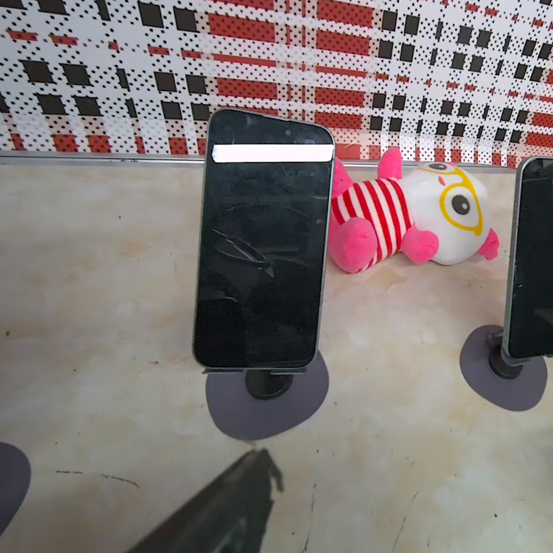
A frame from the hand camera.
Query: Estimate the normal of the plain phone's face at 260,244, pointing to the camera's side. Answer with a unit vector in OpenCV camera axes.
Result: [-0.12, 0.15, -0.98]
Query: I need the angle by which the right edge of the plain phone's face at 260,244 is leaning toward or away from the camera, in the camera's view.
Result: 9 degrees toward
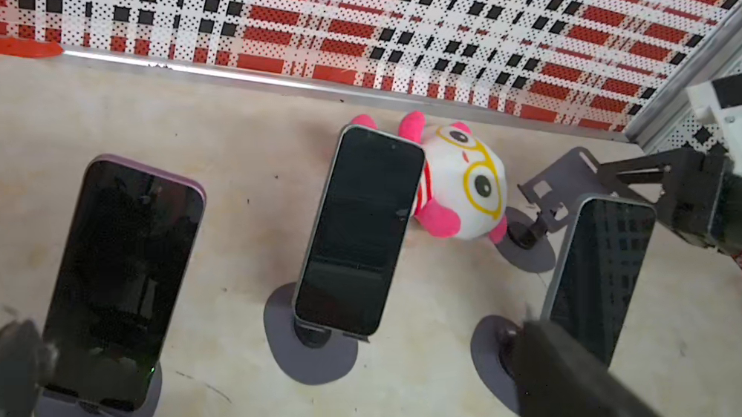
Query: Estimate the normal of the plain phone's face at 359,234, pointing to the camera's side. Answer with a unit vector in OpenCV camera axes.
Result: [0.30, 0.29, -0.91]
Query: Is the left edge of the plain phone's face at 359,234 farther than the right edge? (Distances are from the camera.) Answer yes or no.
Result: No
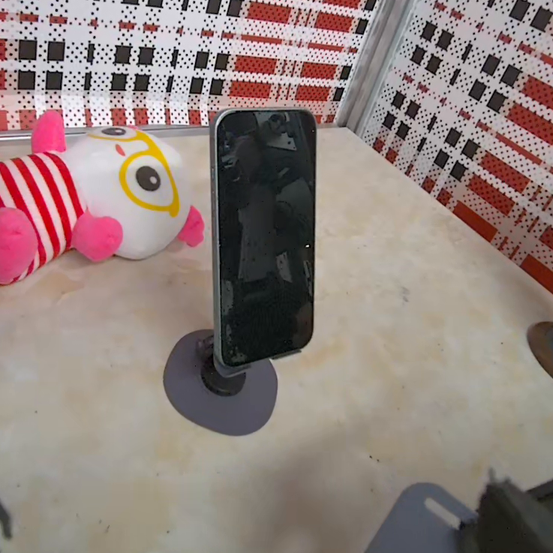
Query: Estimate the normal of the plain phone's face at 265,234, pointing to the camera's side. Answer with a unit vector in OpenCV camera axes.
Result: [0.56, 0.24, -0.80]
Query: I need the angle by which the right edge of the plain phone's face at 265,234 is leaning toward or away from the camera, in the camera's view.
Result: 33 degrees away
